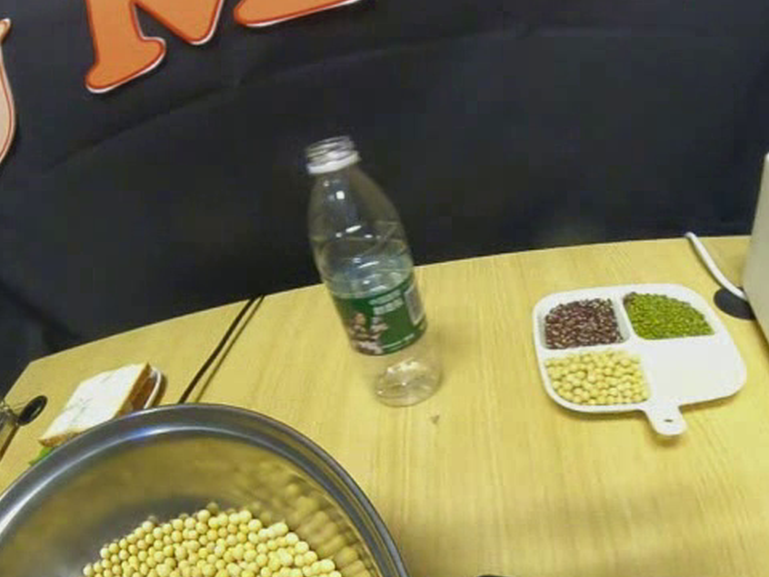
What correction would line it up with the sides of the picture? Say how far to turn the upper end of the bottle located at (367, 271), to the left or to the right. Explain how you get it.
Ends: upper (325, 139); lower (413, 403)
Result: Turn it right by 18°.
